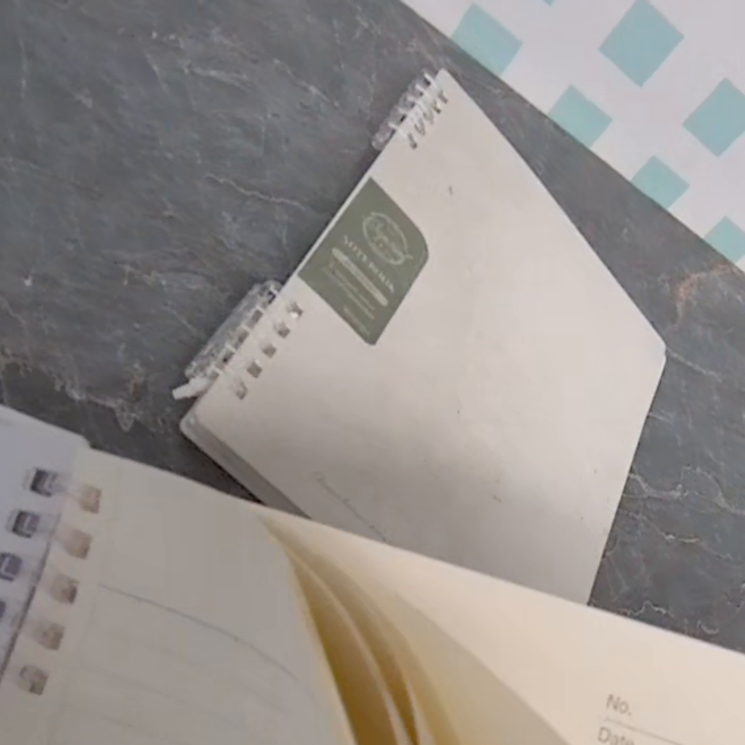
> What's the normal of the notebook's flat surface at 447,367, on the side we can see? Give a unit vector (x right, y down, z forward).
x=0.50, y=-0.47, z=-0.73
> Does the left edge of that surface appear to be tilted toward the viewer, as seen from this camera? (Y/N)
Y
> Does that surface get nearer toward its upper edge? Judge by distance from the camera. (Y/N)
N
